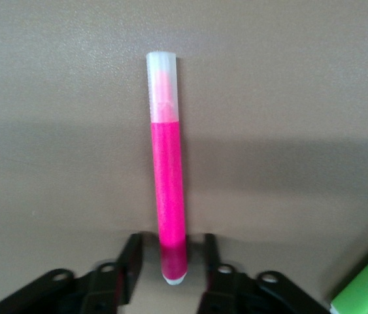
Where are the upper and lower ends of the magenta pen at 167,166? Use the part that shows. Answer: 160,51 and 174,284
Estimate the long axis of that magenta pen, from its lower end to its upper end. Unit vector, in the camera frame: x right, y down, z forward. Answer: (-0.05, -0.98, -0.18)
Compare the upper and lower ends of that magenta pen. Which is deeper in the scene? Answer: lower
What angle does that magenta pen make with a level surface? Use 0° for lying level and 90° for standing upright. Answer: 1 degree
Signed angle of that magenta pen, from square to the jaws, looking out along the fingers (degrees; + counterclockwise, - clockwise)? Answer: 2
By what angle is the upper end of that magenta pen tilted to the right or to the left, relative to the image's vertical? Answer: 3 degrees left
